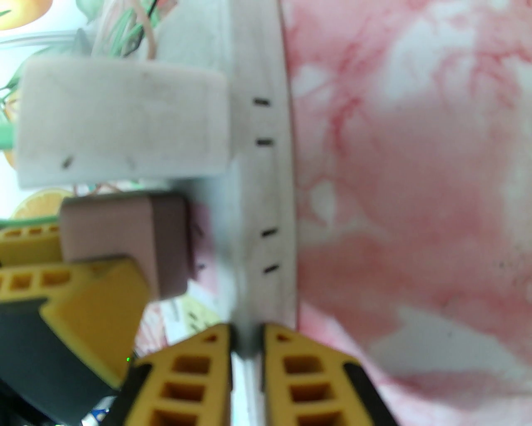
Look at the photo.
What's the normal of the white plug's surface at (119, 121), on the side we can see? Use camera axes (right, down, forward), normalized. [0.64, 0.09, -0.76]
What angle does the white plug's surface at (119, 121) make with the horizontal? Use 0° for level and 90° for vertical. 85 deg
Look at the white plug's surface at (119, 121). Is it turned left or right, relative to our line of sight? right
